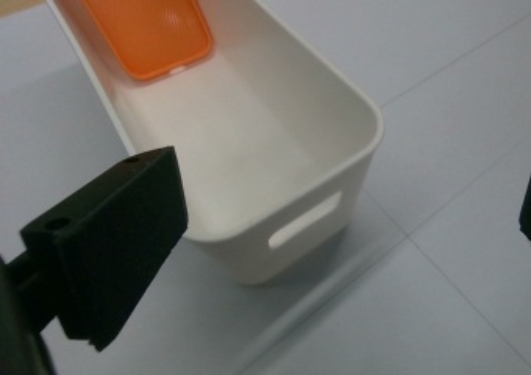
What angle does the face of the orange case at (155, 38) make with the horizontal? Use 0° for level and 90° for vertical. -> 57 degrees.
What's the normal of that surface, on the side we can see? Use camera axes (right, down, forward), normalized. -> [0.30, 0.37, -0.88]
